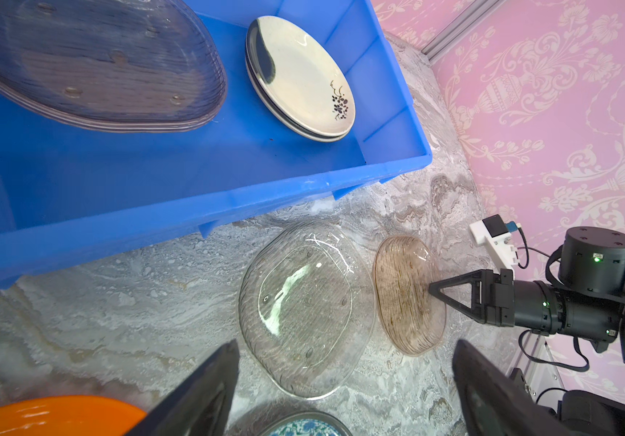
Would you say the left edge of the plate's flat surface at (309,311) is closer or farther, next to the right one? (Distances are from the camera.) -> closer
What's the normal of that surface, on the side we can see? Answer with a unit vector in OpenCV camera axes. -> [0.51, -0.29, -0.81]
